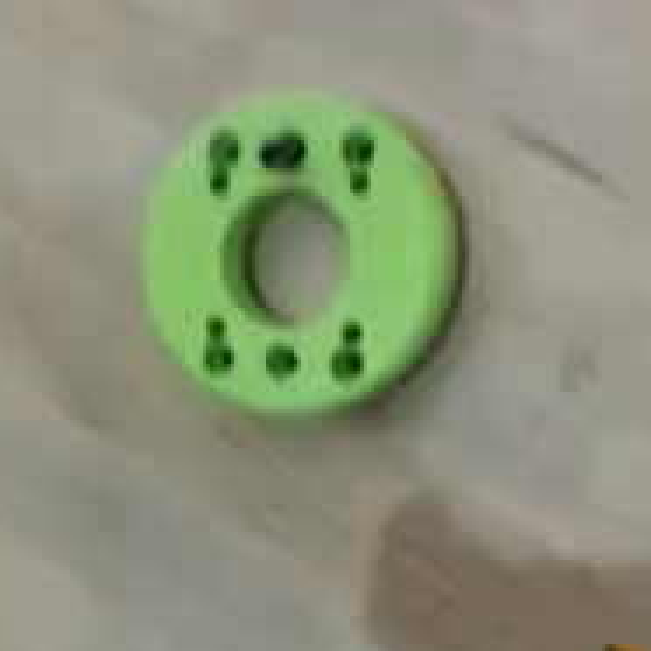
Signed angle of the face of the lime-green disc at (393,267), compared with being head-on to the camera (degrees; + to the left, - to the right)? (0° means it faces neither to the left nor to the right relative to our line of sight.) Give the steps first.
Normal (right, down, forward): x=-0.29, y=-0.03, z=-0.96
Result: 14
